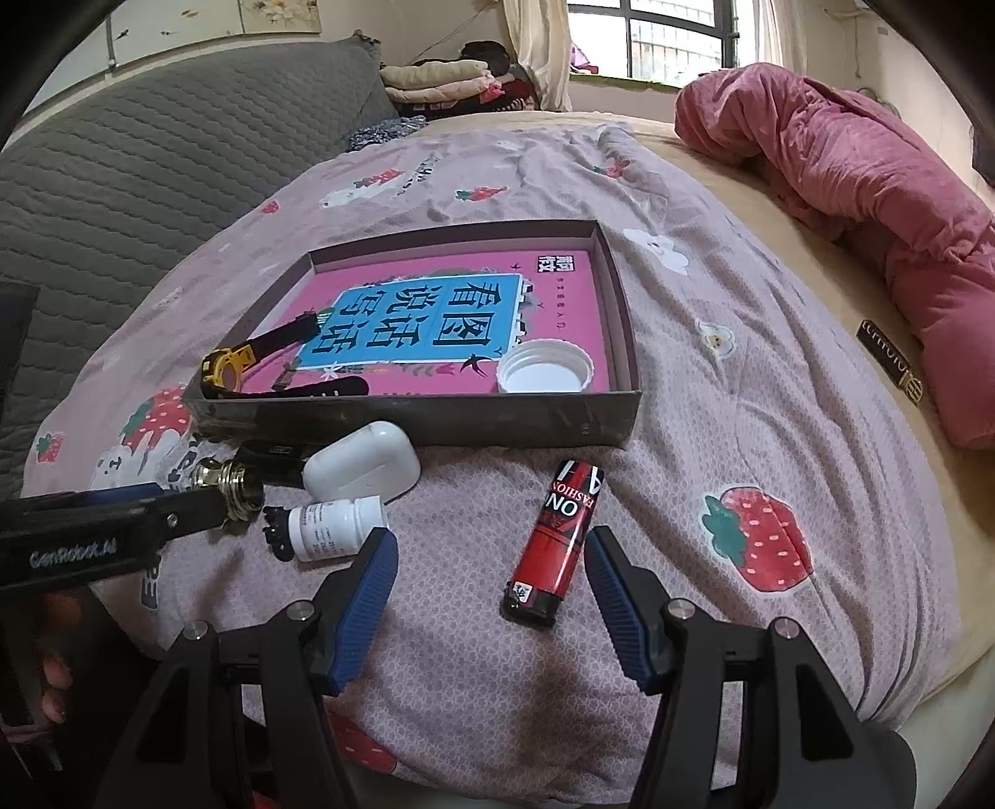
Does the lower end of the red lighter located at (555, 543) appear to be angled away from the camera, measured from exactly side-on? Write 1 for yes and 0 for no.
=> 0
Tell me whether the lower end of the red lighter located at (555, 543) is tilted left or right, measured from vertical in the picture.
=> left
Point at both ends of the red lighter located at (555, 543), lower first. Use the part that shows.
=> (523, 624) and (584, 461)
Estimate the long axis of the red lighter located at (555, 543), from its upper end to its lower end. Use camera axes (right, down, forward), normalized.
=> (-0.38, 0.69, -0.61)
